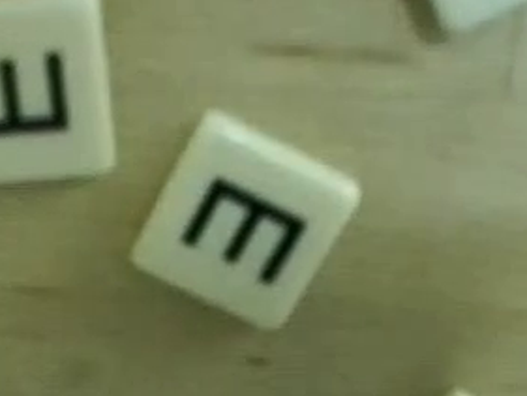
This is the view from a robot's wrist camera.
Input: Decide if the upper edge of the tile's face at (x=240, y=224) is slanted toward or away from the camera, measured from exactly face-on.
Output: Toward
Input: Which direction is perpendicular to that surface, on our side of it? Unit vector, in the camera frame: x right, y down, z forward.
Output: x=0.03, y=0.34, z=-0.94
